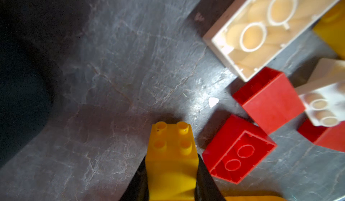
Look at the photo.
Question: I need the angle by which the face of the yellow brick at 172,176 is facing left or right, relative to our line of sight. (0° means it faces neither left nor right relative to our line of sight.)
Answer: right by 2 degrees

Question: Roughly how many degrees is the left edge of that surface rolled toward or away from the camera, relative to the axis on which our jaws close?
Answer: 0 degrees

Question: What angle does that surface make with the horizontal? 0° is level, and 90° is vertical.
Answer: 10 degrees

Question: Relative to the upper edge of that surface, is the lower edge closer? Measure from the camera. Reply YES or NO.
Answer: NO

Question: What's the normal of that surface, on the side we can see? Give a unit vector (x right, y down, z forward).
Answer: x=0.03, y=0.31, z=-0.95

